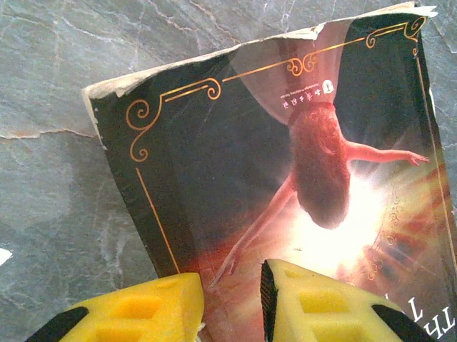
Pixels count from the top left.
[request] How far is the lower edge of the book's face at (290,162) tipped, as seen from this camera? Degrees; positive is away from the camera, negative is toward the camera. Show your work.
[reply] Normal (right, down, forward): x=0.39, y=0.08, z=-0.92
Result: 4
